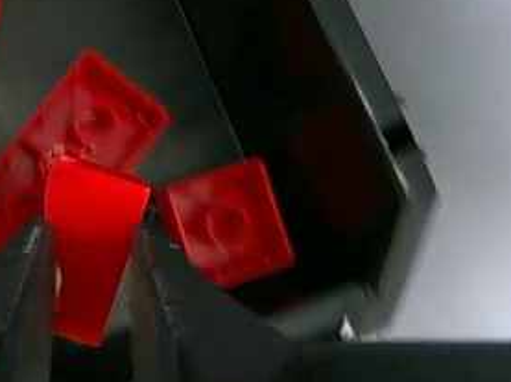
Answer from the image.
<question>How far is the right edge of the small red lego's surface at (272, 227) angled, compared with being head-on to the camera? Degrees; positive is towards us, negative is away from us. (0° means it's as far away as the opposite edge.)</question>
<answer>-14</answer>
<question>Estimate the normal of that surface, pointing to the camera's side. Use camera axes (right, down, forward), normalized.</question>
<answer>(0.23, -0.14, -0.96)</answer>
